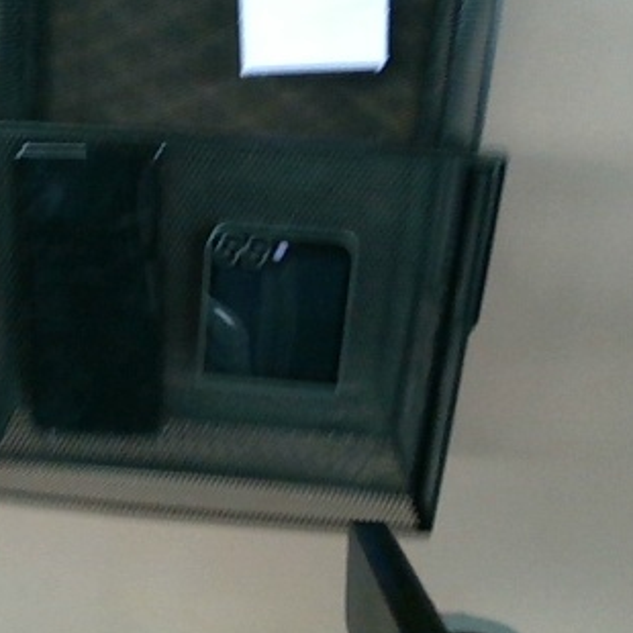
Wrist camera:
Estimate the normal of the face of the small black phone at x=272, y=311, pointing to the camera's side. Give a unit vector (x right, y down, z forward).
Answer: x=0.12, y=0.44, z=-0.89
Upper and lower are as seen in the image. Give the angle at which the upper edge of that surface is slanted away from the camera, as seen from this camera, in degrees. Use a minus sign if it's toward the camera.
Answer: -26
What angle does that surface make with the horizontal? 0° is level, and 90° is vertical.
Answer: 5°
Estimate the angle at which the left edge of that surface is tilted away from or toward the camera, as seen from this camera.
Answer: Toward by 4°
